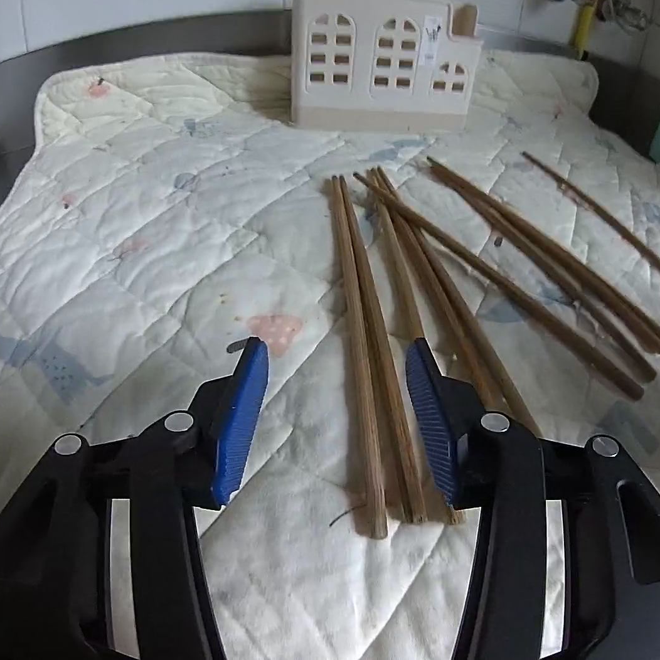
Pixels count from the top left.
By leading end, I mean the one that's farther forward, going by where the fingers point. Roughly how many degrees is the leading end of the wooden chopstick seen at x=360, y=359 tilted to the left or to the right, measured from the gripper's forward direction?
To the left by 4 degrees
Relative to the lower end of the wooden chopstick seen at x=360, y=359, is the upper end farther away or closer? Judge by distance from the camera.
Farther away
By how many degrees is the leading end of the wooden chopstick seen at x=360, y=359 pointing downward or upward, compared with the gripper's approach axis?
Upward by 26 degrees
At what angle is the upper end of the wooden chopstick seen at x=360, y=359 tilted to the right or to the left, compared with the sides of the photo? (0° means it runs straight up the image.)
To the left by 7 degrees
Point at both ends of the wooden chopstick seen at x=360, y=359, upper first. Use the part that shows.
x=336, y=177 and x=381, y=538
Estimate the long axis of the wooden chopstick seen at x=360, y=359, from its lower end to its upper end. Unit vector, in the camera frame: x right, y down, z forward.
(-0.05, -0.80, 0.60)
